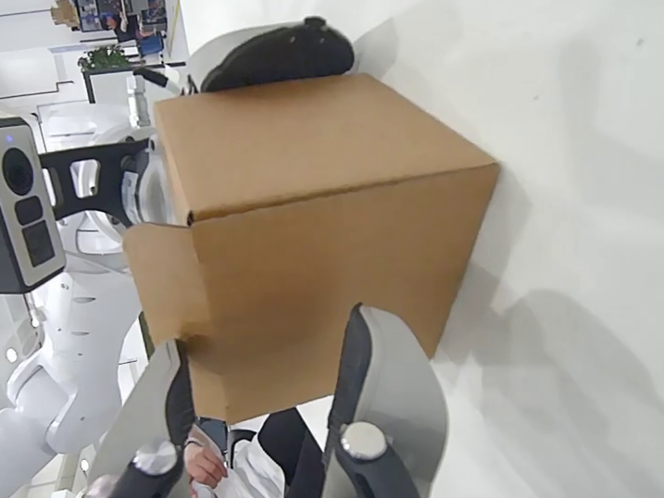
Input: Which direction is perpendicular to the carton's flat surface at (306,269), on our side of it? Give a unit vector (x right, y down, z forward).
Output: (0.34, 0.52, -0.78)
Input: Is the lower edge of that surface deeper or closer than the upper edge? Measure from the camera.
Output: Deeper.
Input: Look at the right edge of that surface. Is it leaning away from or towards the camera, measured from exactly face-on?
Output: Away from the camera.
